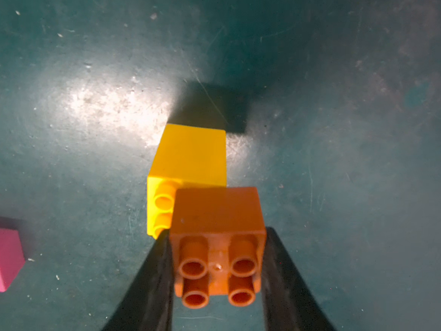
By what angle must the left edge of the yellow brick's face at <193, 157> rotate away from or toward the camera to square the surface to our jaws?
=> Turn it 7 degrees away from the camera
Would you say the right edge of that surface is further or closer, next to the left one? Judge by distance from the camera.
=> Further
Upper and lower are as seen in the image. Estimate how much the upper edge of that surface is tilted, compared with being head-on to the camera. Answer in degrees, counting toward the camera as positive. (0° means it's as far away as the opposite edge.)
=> -53
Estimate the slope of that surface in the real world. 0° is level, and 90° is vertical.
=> 90 degrees
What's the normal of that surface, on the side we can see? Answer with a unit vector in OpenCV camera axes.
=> x=0.15, y=-0.78, z=-0.61
